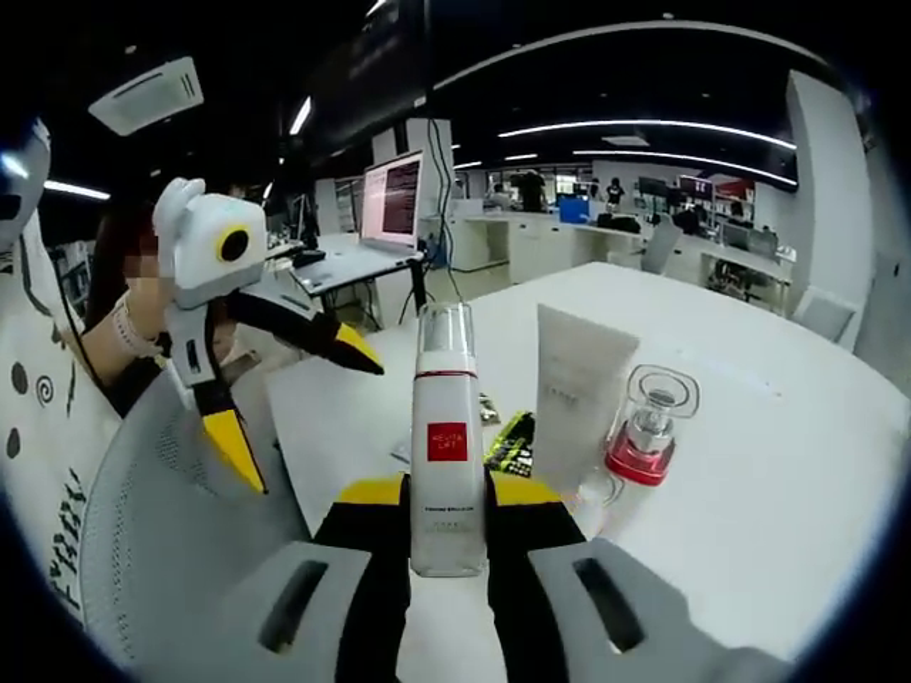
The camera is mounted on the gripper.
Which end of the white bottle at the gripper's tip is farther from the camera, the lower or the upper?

Upper.

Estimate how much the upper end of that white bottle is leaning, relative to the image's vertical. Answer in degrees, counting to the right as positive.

0

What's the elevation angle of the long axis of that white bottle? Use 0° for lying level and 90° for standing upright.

26 degrees.

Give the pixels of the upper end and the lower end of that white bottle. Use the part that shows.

(x=447, y=305) and (x=448, y=576)

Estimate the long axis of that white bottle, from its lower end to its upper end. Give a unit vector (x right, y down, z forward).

(-0.02, -0.80, 0.60)

